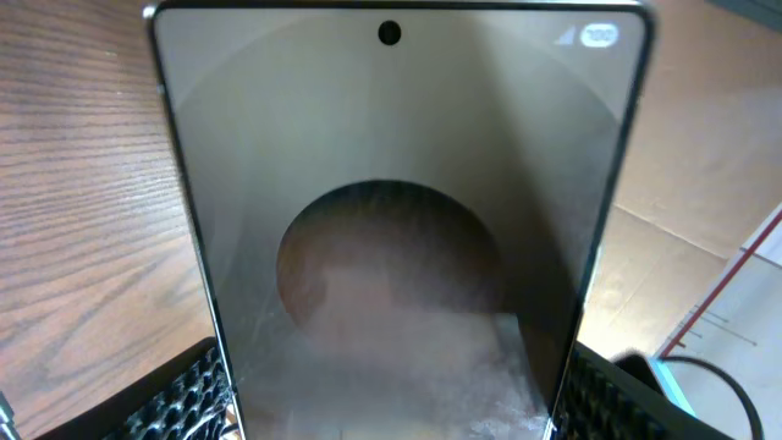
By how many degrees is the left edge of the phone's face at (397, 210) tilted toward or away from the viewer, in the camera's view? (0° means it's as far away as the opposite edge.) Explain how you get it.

Normal (right, down, forward): (-0.06, 0.42, -0.91)
Result: Away from the viewer by 3°.

